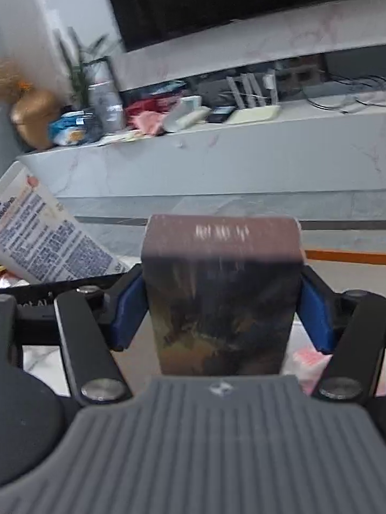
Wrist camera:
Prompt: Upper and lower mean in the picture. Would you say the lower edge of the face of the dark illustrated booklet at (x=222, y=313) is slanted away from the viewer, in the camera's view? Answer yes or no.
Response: yes

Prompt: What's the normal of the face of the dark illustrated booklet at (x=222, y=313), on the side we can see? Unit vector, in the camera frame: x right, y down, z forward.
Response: x=-0.12, y=0.56, z=-0.82

